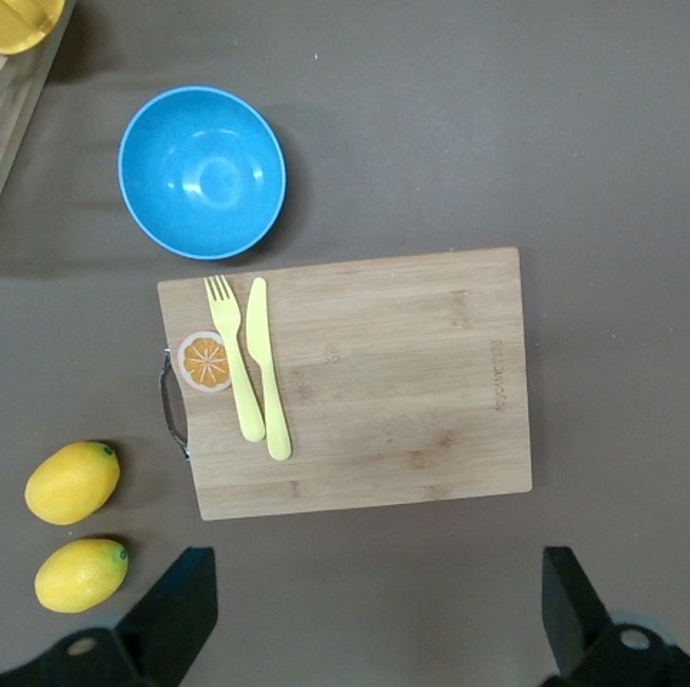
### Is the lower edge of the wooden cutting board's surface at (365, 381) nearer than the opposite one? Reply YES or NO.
NO

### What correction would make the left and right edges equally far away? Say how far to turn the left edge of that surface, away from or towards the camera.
turn it towards the camera by 4°

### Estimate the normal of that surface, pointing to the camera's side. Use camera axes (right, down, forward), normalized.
(-0.11, 0.19, -0.98)

